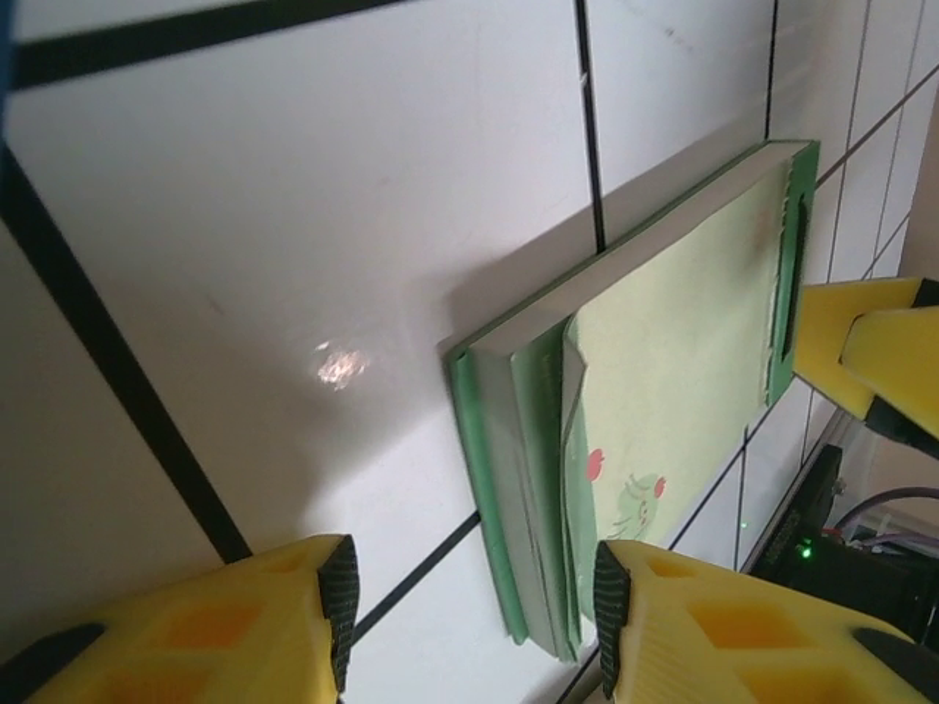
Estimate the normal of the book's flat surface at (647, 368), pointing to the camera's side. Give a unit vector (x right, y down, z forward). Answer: x=0.70, y=0.24, z=-0.67
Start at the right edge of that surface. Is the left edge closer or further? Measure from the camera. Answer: closer
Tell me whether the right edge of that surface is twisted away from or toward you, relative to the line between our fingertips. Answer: away
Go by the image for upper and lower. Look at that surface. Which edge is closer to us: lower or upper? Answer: upper
